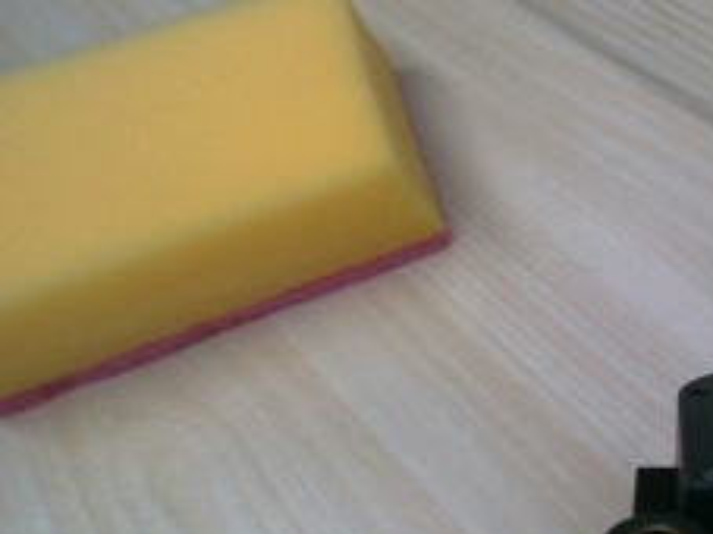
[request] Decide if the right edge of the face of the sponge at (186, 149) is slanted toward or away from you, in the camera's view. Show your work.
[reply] Normal (right, down, forward): [-0.42, -0.54, -0.73]
Result: toward
